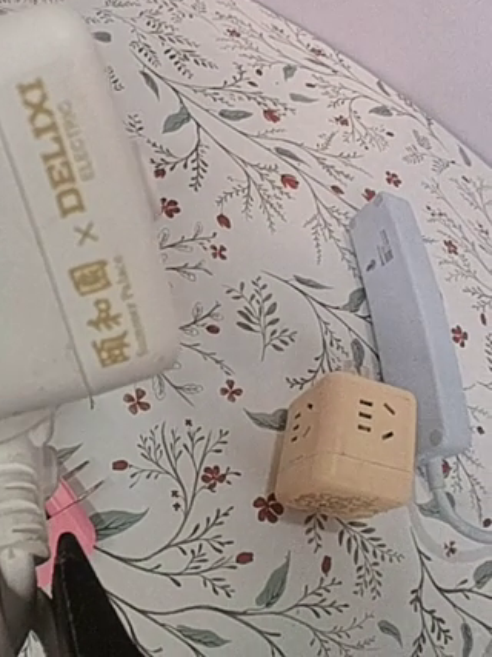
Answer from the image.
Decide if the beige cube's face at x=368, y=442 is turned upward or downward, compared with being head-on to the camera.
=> up
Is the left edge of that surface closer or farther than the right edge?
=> closer
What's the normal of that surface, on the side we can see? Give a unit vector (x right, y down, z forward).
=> [0.34, -0.45, -0.83]
